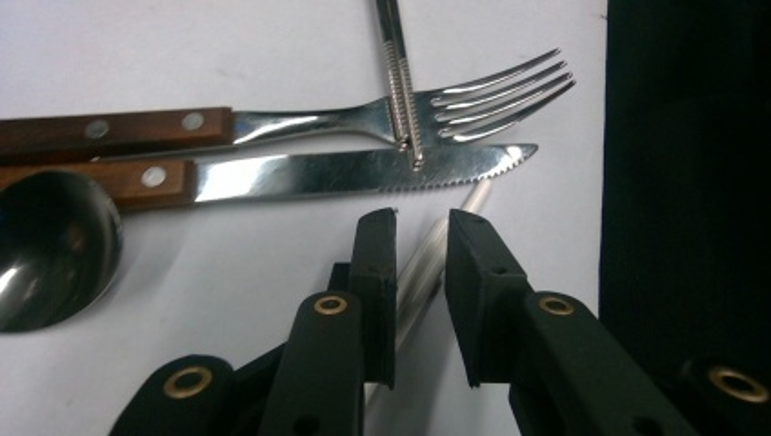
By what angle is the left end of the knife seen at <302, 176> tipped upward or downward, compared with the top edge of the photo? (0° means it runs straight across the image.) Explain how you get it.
Ends: left <1, 192>; right <537, 163>
Result: 3° down
